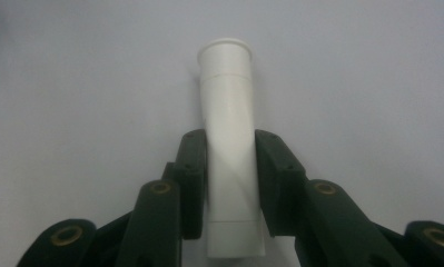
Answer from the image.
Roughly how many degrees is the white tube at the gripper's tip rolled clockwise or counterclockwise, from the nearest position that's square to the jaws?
3 deg counterclockwise
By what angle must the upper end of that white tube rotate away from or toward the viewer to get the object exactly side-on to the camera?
turn it 15 deg toward the viewer
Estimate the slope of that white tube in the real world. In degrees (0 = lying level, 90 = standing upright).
6 deg
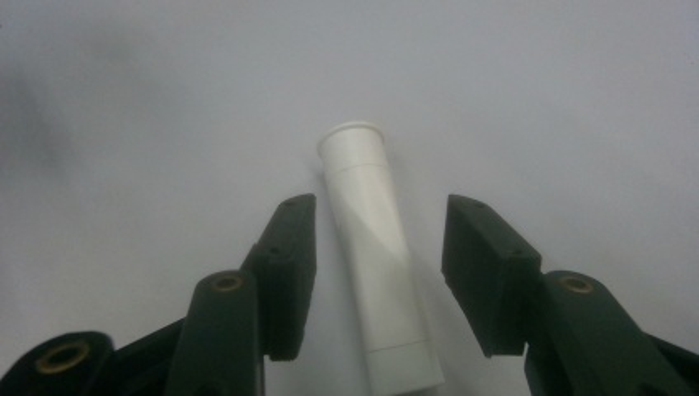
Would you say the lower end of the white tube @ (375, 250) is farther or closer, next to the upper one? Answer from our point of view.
closer
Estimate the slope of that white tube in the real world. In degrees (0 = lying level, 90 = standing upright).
1 deg
